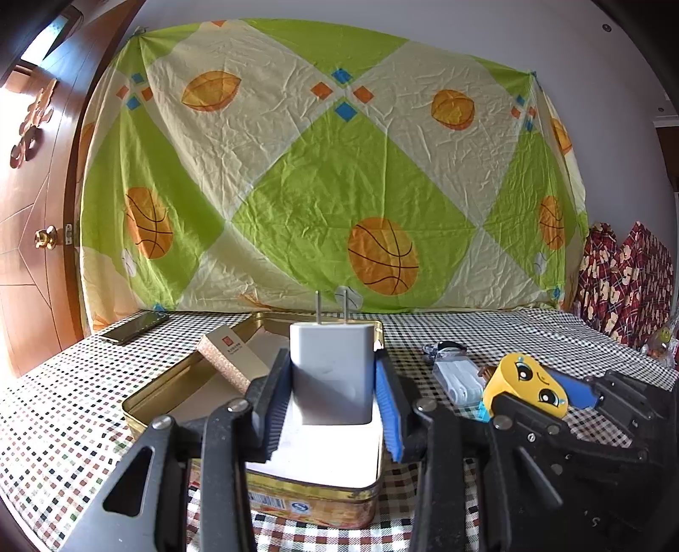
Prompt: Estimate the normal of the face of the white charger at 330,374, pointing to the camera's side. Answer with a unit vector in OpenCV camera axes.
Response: [-0.01, -0.11, -0.99]

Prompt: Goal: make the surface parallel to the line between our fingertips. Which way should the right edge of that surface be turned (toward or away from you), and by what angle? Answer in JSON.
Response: {"turn": "away", "degrees": 3}

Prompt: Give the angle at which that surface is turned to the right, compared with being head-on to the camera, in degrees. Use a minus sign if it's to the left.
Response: -3

